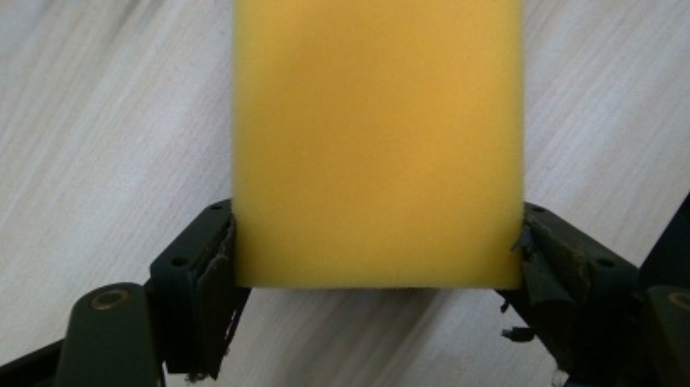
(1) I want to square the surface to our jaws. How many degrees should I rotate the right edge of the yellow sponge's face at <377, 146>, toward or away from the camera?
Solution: Turn it away from the camera by 2 degrees.
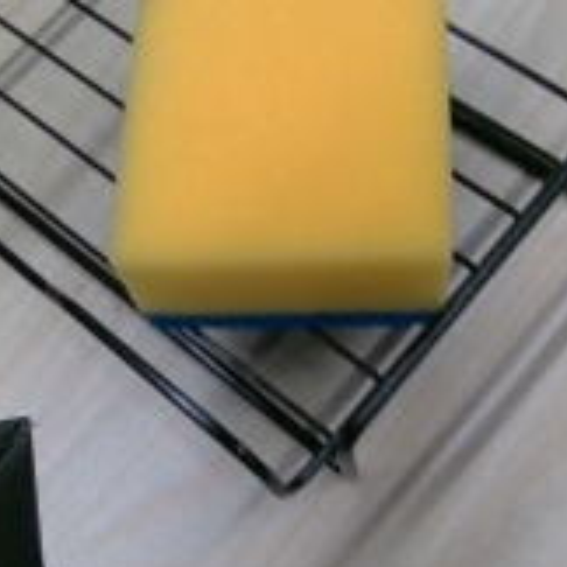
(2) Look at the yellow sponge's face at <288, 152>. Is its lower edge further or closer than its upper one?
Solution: Closer.
